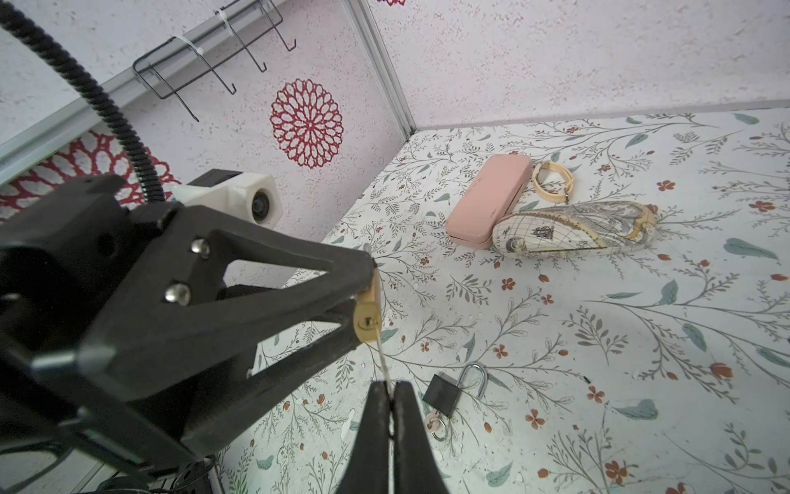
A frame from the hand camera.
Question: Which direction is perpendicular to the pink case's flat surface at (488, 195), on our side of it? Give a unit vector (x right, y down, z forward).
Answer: x=-0.40, y=-0.62, z=-0.68

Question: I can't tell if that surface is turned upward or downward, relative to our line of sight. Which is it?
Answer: Up.

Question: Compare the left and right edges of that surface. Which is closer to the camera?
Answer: Right.

